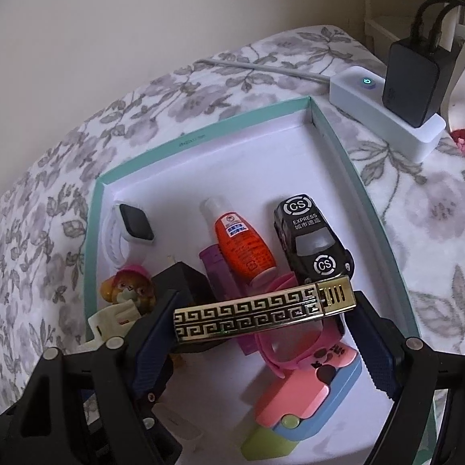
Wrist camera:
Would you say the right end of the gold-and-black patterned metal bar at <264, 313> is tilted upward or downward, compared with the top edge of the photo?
Upward

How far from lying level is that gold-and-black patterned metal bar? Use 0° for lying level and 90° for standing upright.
11 deg

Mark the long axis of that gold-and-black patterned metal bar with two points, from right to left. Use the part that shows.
<353, 289> and <174, 328>

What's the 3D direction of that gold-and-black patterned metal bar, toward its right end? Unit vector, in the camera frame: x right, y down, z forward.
x=0.98, y=-0.20, z=-0.03

